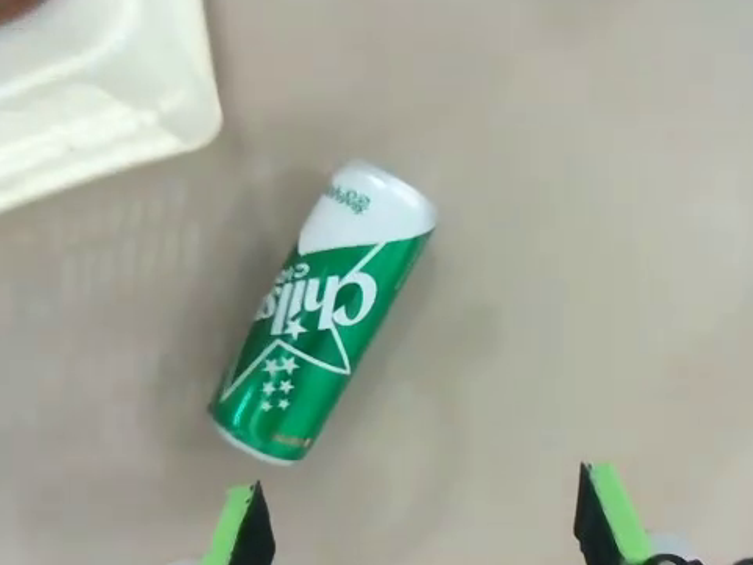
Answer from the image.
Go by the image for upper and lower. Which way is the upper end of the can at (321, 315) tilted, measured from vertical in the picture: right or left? Right
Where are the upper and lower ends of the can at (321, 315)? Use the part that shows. (397, 178) and (249, 453)
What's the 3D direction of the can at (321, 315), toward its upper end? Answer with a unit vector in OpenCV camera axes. (0.48, -0.88, -0.02)
